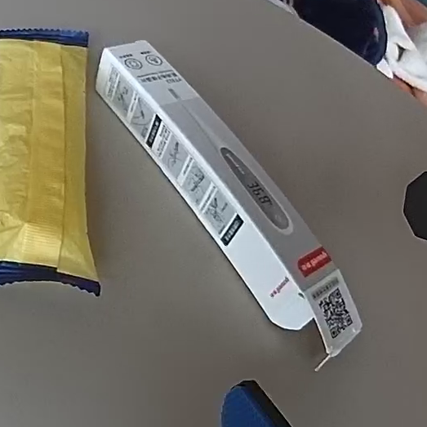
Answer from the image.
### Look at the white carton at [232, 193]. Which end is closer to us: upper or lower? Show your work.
Ends: upper [106, 48]; lower [341, 350]
Axis, lower to upper (right, down, forward): [-0.58, -0.76, 0.30]
Result: lower

